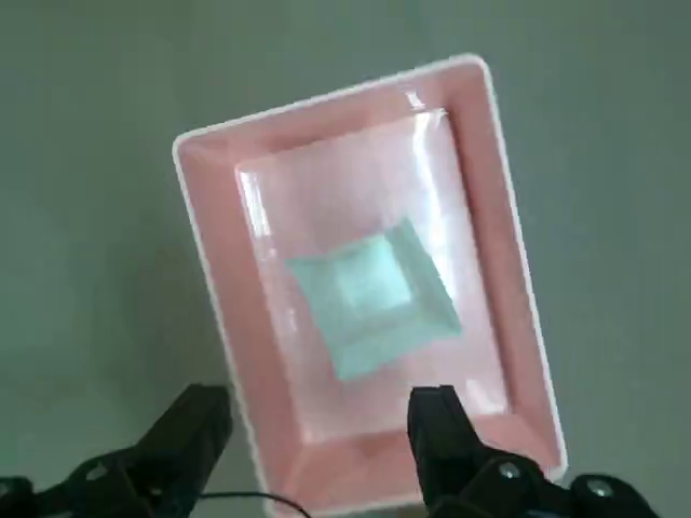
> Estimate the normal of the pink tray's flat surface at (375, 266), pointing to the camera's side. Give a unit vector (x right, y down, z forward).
x=-0.10, y=0.09, z=-0.99
